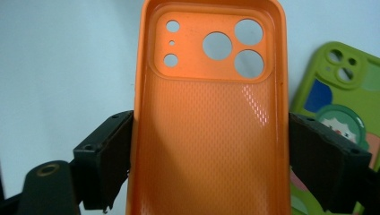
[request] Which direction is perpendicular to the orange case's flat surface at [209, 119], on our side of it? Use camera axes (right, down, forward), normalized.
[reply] x=-0.01, y=-0.12, z=-0.99
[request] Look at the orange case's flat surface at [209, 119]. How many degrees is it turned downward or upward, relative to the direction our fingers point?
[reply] Upward by 25 deg
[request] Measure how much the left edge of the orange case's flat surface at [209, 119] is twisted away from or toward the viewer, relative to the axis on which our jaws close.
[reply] Away from the viewer by 1 deg
